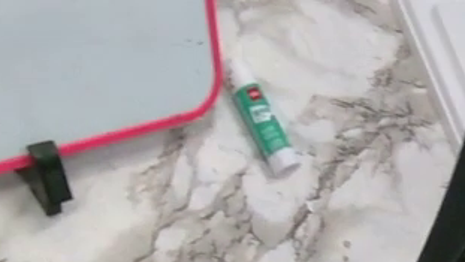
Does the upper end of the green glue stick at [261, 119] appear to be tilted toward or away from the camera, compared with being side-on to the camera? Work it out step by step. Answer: Ends: upper [232, 60]; lower [287, 173]
Axis, lower to upper (right, down, forward): [-0.41, -0.86, 0.31]
Result: Away from the camera.
